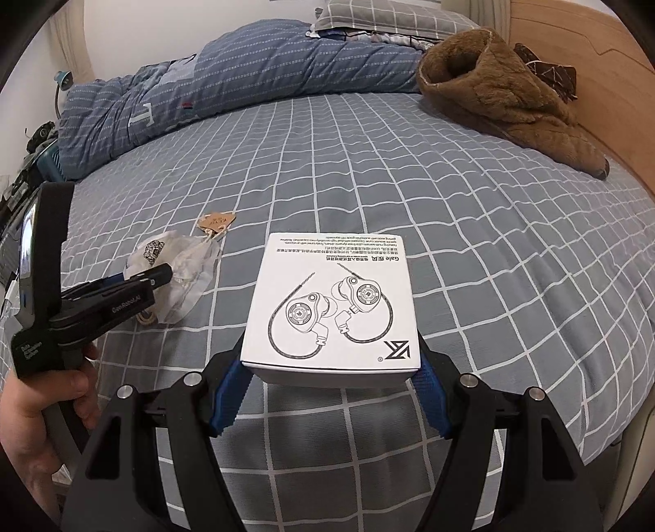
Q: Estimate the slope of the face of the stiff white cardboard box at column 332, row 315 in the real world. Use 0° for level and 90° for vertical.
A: 5 degrees
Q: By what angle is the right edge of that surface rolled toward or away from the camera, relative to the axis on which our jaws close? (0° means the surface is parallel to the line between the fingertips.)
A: 1 degree toward
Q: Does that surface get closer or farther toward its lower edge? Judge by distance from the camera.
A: Closer
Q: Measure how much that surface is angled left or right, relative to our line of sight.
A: 1 degree left
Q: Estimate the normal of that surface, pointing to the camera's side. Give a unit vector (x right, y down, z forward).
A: x=-0.03, y=-0.61, z=-0.80
